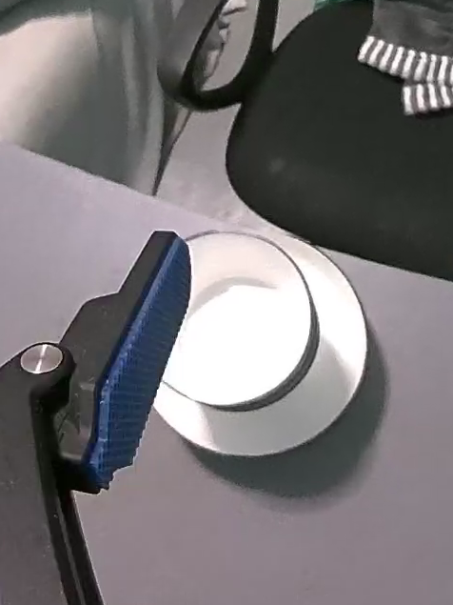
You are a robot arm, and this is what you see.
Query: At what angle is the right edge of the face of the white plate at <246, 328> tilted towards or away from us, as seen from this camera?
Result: 7 degrees towards us.
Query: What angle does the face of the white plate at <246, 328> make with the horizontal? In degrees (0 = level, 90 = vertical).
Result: 6 degrees.
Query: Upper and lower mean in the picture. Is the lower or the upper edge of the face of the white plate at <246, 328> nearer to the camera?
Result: The lower edge.
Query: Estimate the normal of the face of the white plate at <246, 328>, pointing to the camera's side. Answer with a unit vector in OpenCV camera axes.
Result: [-0.14, -0.19, -0.97]
